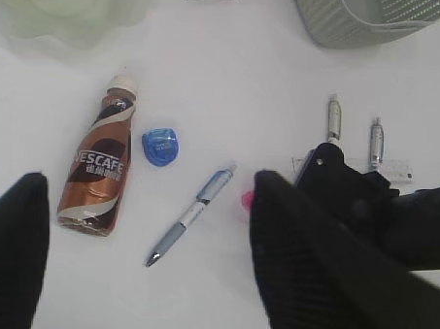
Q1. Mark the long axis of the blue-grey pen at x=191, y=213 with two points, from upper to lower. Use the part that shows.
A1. x=233, y=163 and x=147, y=266

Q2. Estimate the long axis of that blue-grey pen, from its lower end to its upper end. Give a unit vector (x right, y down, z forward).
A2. (0.60, -0.70, 0.39)

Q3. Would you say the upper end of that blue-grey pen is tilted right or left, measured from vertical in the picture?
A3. Right.

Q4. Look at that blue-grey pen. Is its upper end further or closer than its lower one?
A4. Further.

